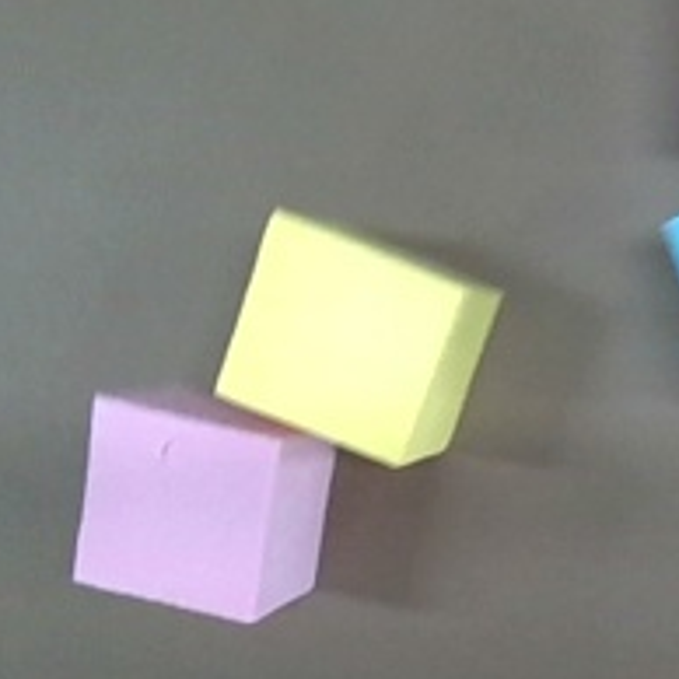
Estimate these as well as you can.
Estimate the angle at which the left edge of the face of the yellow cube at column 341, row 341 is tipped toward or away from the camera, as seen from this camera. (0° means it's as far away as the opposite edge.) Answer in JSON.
{"direction": "away", "degrees": 19}
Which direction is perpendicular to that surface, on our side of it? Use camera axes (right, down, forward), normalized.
x=-0.32, y=0.05, z=-0.95
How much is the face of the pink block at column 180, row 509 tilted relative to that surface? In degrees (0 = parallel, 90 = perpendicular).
1°
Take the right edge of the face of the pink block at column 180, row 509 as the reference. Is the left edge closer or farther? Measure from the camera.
farther
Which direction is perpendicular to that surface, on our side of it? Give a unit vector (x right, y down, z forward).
x=-0.31, y=0.03, z=-0.95
